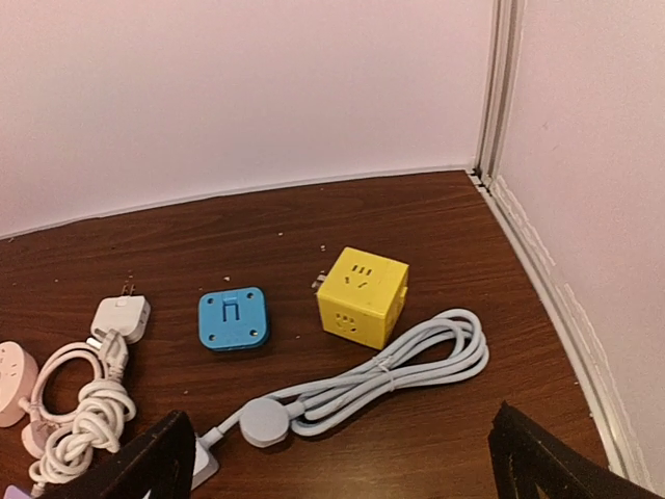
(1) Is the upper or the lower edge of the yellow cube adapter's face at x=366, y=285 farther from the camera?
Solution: The upper edge
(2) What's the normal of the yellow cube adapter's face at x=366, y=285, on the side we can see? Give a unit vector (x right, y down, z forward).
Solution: x=-0.09, y=-0.69, z=-0.72
